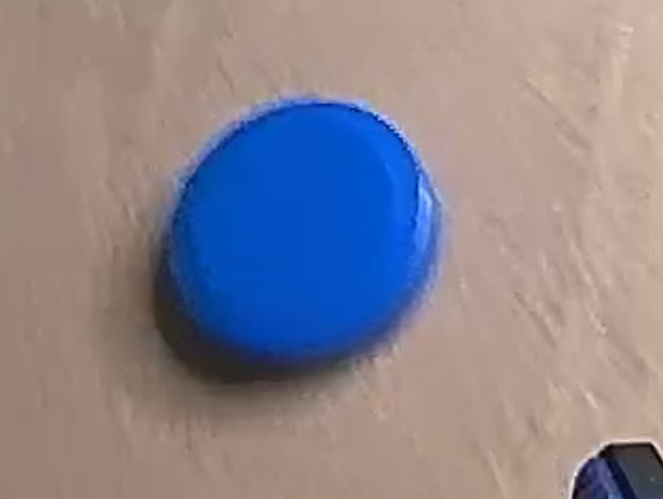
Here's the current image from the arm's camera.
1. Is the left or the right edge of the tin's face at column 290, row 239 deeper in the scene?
left
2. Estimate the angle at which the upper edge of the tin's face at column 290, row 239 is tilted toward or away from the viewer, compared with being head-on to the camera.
21° away
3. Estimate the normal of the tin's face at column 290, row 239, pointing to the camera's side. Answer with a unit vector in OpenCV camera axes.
x=-0.28, y=-0.33, z=-0.90
